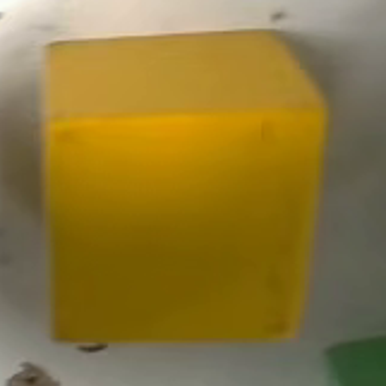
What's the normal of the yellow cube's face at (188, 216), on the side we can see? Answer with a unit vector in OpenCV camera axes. [0.13, 0.41, -0.90]
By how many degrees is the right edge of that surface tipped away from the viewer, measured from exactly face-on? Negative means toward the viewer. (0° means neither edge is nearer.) 8
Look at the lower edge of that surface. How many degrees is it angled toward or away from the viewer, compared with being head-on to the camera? 26° away
